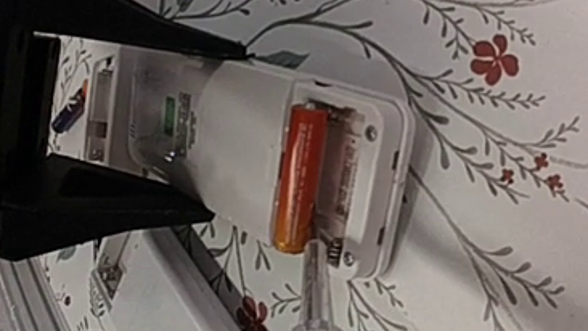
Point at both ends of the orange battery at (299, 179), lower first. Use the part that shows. (288, 253) and (311, 106)
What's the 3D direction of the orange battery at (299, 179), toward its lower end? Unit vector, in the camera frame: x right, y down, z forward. x=-0.15, y=0.95, z=0.27
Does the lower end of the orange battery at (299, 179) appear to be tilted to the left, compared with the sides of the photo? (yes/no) yes
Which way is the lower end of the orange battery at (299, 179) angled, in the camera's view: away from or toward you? away
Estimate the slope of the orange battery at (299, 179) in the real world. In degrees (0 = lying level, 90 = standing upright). 11°
